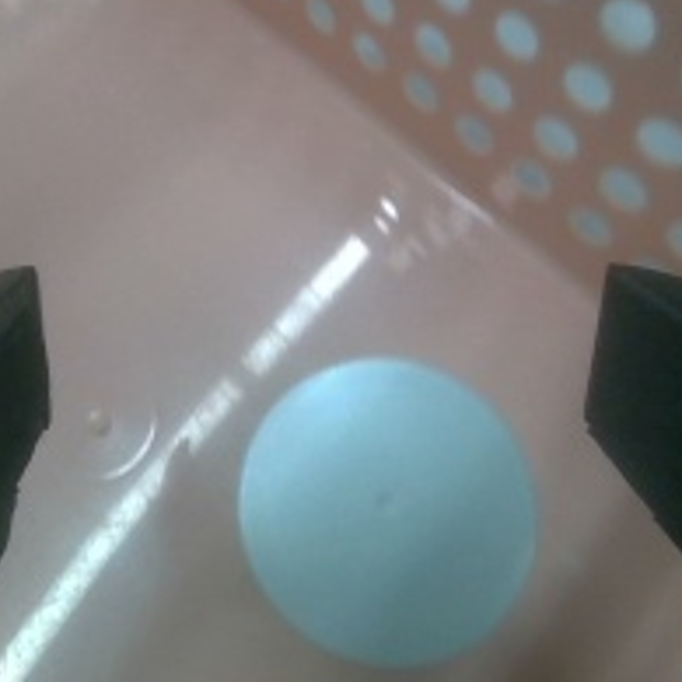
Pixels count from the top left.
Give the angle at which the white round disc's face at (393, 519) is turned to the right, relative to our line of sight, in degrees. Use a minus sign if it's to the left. 7
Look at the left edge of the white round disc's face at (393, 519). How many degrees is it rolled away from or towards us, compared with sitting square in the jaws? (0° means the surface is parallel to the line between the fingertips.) away from us by 3°
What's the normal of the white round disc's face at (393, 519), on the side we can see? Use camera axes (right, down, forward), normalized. [0.06, -0.23, -0.97]
